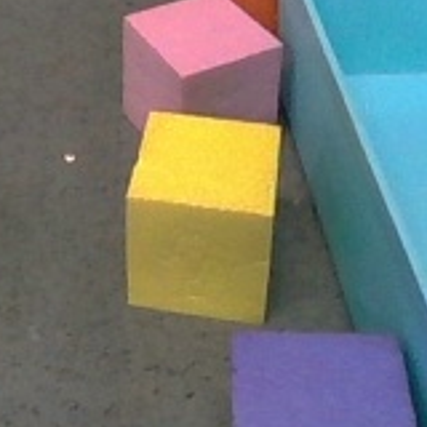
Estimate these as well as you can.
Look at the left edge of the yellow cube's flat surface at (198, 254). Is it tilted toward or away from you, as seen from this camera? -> Away.
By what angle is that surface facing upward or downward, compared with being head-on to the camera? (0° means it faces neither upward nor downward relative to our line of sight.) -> 43° down.
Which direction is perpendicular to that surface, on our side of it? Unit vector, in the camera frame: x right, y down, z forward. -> [-0.14, 0.65, -0.74]
